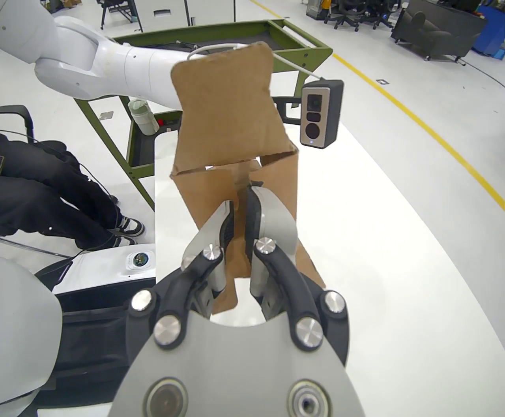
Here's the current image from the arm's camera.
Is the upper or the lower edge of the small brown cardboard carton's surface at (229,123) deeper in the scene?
the lower edge
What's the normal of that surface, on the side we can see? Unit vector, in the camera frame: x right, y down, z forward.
x=0.21, y=0.59, z=-0.78
